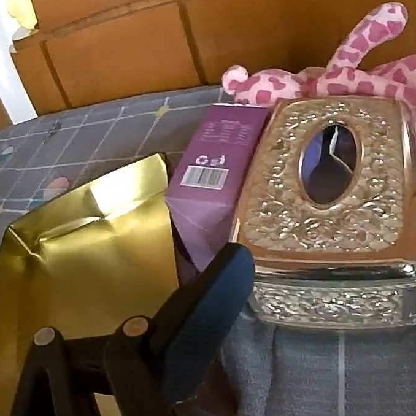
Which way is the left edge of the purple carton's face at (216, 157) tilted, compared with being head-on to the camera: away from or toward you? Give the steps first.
Normal (right, down, forward): (-0.23, -0.63, -0.74)
Result: away from me

